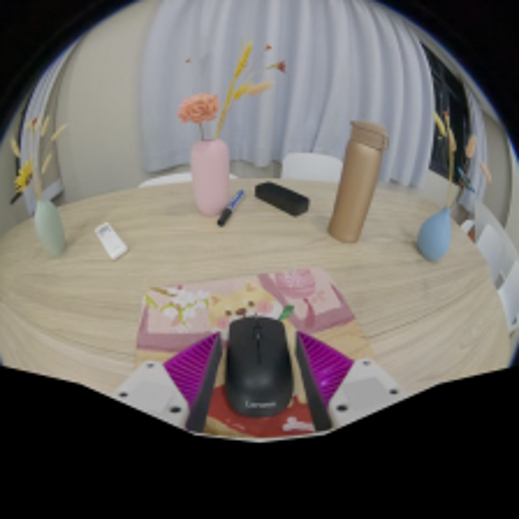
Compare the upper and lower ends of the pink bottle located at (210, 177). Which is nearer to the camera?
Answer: the upper end
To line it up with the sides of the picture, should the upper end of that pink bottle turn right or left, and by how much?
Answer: turn it 4° right
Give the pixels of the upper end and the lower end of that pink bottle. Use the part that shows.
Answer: (208, 139) and (213, 214)
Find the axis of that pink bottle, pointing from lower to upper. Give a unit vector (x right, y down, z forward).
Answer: x=0.04, y=-0.75, z=-0.66
